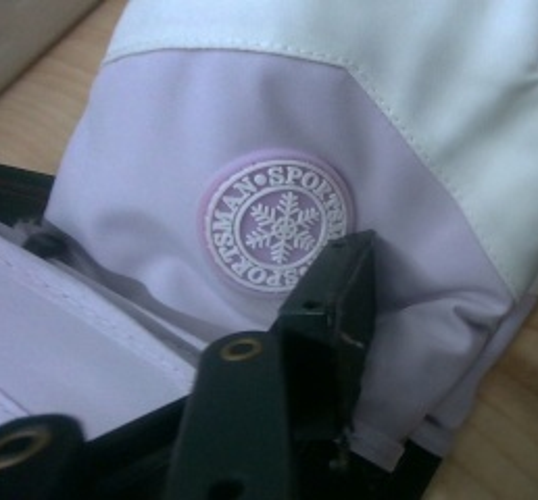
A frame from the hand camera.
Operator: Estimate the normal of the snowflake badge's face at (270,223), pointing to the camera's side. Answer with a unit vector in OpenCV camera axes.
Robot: x=-0.25, y=0.27, z=-0.93
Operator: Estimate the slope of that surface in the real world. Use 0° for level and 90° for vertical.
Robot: 44 deg
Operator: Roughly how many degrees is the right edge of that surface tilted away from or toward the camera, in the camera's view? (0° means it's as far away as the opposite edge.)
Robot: 15 deg toward the camera
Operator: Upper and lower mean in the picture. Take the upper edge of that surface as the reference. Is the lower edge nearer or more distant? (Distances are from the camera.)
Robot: more distant
